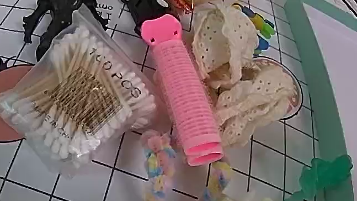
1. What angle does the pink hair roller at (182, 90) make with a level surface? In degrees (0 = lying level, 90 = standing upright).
5 deg
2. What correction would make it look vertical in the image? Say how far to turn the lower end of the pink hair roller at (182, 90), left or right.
turn it left by 19 deg
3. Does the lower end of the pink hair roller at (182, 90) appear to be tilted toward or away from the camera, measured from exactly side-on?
toward
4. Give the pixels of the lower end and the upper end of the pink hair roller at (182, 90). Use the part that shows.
(205, 164) and (155, 17)
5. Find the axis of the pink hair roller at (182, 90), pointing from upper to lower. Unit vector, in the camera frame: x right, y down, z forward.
(0.22, 0.75, -0.63)
